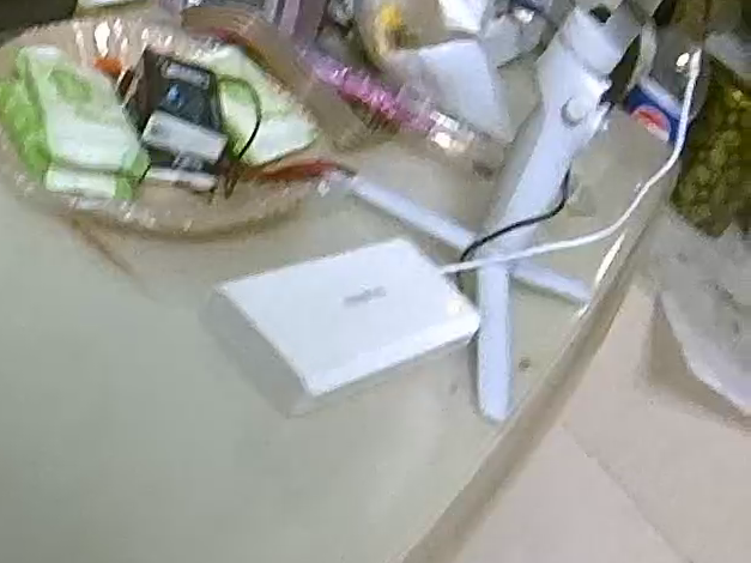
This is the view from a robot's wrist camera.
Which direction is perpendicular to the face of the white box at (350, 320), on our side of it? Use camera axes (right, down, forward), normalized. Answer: (0.41, -0.73, -0.54)
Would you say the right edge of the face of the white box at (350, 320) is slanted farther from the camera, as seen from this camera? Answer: Yes
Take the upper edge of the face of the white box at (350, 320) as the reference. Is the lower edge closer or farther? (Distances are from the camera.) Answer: Closer
